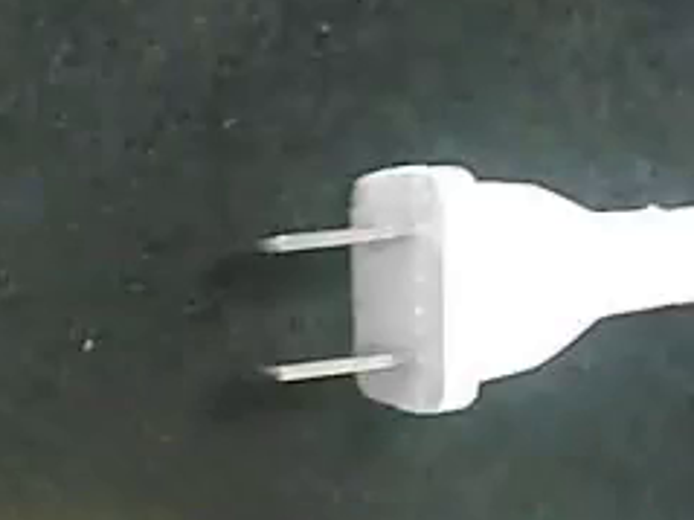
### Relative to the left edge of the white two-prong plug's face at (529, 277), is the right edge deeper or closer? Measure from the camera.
deeper

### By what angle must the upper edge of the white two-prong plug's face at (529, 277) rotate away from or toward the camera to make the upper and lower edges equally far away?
turn it toward the camera by 1 degree

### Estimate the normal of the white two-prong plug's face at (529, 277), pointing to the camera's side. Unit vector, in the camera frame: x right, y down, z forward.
[0.55, -0.04, -0.84]

